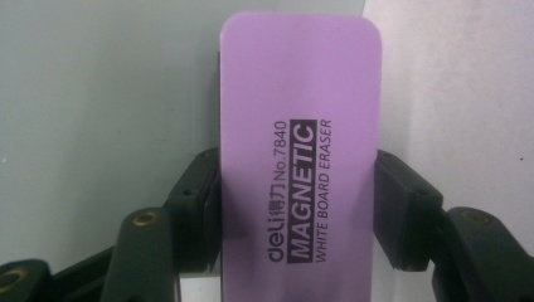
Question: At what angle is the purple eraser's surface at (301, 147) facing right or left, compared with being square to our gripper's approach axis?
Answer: Right by 1 degree.

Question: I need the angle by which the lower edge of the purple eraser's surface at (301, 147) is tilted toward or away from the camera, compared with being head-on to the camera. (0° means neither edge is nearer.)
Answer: Away from the camera by 5 degrees.

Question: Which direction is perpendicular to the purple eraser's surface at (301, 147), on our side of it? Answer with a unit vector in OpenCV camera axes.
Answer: x=0.01, y=0.10, z=-1.00

